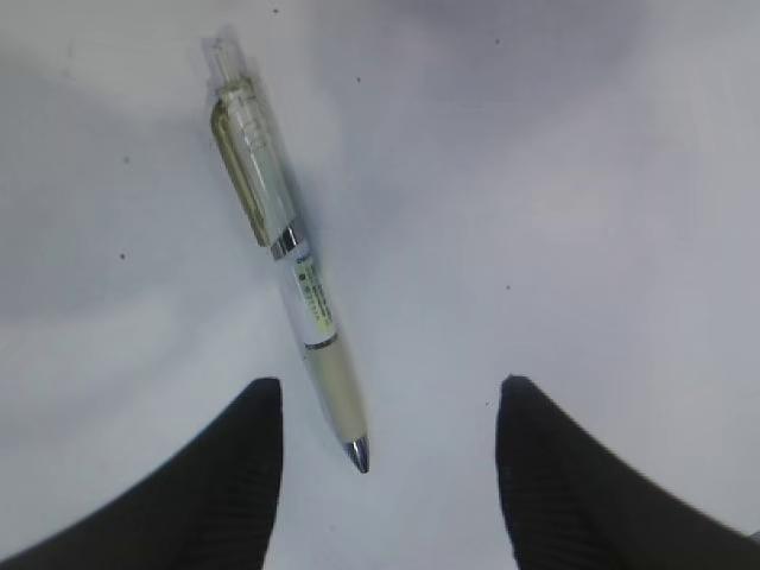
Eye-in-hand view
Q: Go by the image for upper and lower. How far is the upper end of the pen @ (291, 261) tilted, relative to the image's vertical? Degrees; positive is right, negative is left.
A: -20
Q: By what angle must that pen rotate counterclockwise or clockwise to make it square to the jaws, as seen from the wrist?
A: turn it 17° clockwise
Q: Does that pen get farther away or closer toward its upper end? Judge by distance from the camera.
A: closer
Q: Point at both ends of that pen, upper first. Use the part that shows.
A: (211, 41) and (367, 471)
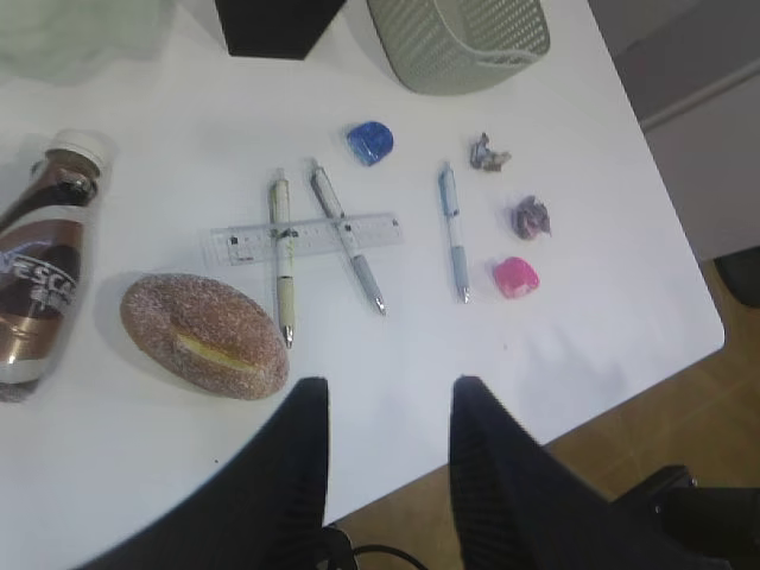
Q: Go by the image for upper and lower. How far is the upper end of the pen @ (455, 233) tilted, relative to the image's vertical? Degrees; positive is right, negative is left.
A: -9
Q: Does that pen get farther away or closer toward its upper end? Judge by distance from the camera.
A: farther away
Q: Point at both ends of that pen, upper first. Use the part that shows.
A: (444, 163) and (465, 303)
